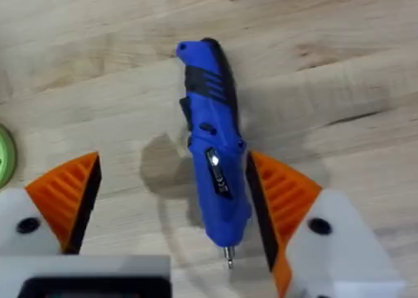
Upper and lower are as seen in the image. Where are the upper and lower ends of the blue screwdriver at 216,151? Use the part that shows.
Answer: 202,38 and 231,268
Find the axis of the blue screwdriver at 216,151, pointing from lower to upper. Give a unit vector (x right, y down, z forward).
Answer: (-0.12, -0.99, 0.04)
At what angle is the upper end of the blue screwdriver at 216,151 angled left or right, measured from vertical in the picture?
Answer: Left by 7°
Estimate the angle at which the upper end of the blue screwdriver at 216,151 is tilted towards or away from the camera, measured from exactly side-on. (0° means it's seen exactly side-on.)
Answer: Away from the camera by 2°
